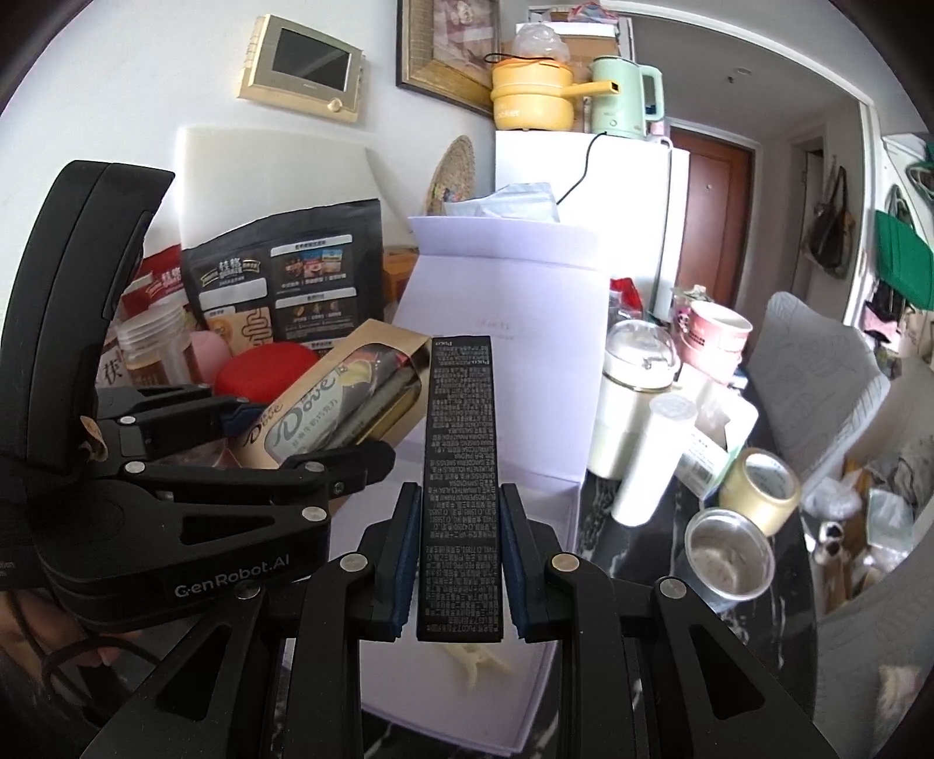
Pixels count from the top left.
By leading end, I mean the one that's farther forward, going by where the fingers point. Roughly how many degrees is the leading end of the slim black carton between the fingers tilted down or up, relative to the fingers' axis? 38° up
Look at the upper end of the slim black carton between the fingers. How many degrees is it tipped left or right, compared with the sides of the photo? 0°
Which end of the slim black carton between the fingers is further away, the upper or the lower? upper
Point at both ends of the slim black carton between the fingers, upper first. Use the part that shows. [460, 335] and [461, 642]
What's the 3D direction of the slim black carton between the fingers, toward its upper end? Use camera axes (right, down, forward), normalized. x=-0.01, y=-0.77, z=0.64
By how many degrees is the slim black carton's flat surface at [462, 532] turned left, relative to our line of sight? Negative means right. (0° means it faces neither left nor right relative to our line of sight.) 3
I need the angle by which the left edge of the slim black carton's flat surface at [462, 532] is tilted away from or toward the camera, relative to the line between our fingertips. 3° away
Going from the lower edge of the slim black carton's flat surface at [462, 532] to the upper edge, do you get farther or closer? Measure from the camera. farther
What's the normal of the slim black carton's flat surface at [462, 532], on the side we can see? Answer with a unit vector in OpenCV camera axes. x=-0.04, y=-0.65, z=-0.76
